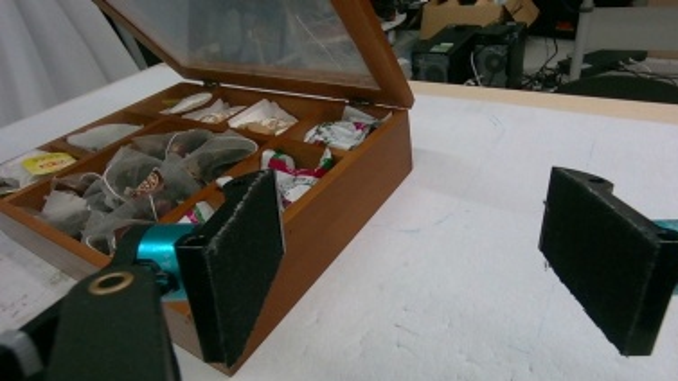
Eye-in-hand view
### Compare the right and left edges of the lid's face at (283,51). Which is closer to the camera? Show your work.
Normal (right, down, forward): x=-0.43, y=0.85, z=-0.30
Result: the right edge

